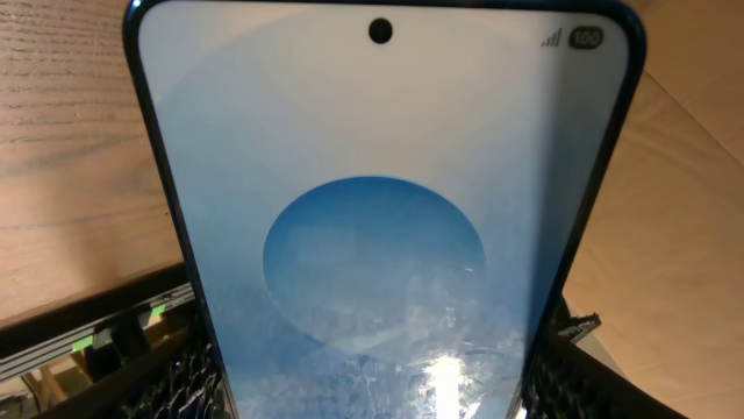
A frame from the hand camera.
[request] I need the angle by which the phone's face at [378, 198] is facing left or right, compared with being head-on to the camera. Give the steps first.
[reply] Normal (right, down, forward): x=-0.02, y=0.44, z=-0.90
Result: 0 deg
